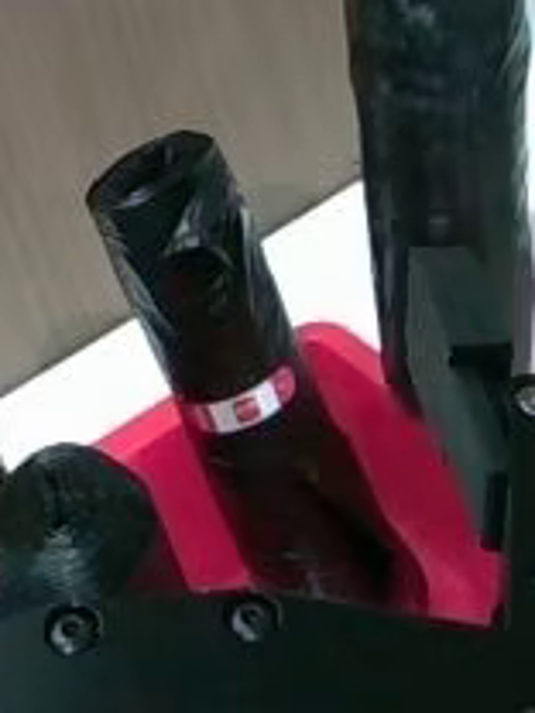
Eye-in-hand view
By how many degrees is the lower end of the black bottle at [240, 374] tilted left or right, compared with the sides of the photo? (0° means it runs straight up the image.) right by 24 degrees
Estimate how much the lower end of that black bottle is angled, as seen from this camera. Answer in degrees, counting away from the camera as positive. 30
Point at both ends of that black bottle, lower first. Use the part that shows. [351, 631] and [141, 147]
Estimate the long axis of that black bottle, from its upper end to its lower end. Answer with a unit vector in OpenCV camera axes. [0.35, 0.80, 0.49]
